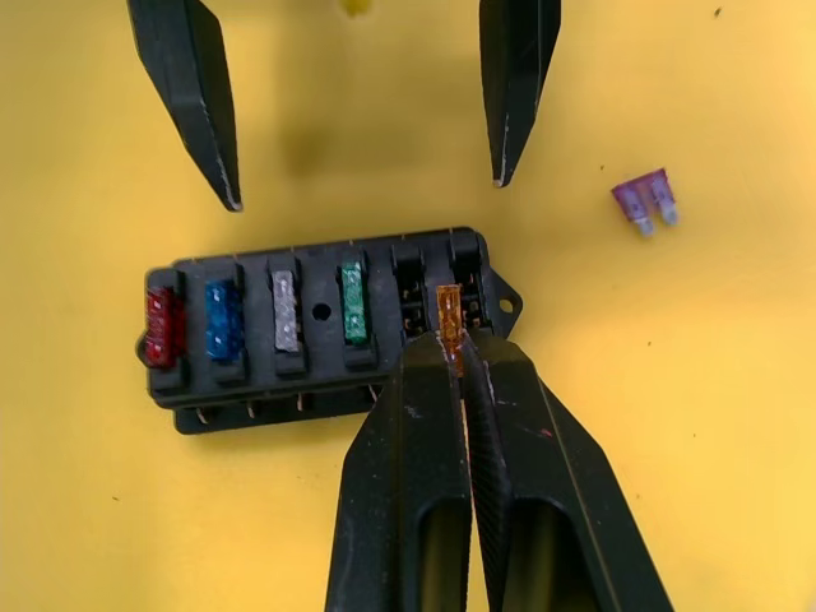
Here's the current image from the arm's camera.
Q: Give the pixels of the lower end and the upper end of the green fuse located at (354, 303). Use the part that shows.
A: (356, 344) and (351, 262)
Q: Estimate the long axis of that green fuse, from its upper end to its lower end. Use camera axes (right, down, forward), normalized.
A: x=0.08, y=0.97, z=-0.24
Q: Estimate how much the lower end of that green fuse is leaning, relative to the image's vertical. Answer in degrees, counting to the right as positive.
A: 3
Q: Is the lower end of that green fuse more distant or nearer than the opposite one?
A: nearer
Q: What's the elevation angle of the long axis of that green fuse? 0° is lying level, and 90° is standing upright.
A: 2 deg
